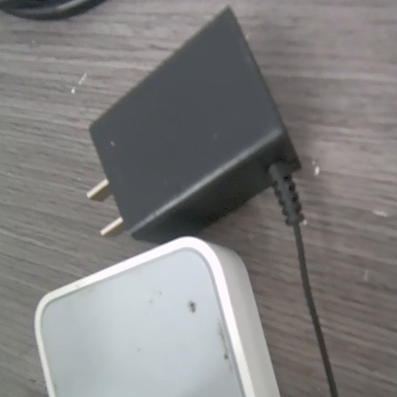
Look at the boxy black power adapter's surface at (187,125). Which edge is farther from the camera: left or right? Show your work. Normal (right, down, forward): x=-0.43, y=-0.21, z=-0.88
Result: The left edge.
